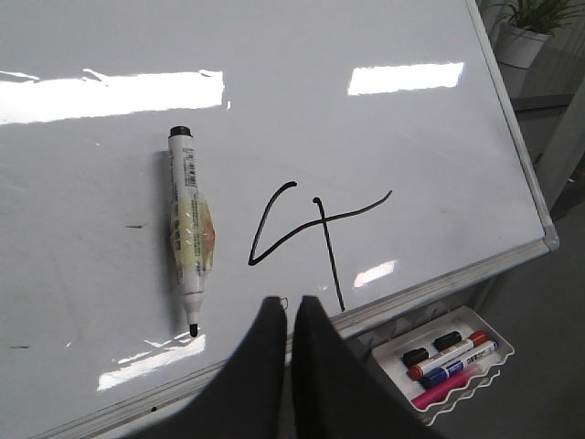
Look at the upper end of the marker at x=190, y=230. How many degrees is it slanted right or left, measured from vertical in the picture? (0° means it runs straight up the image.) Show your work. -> Ends: upper x=182, y=126; lower x=197, y=336
Result: 4 deg left.
